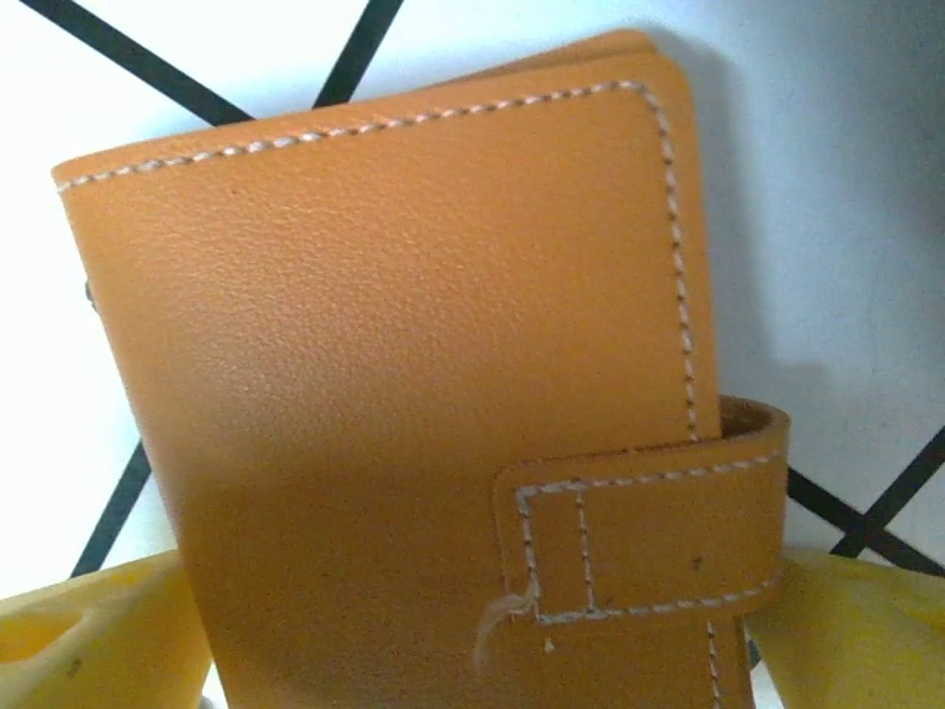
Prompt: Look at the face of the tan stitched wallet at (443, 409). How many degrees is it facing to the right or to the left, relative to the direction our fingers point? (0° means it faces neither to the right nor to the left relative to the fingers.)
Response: Left by 3°

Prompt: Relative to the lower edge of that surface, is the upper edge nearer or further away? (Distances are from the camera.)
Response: Nearer

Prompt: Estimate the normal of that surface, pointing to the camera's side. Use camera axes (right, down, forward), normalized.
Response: x=-0.06, y=0.20, z=-0.98

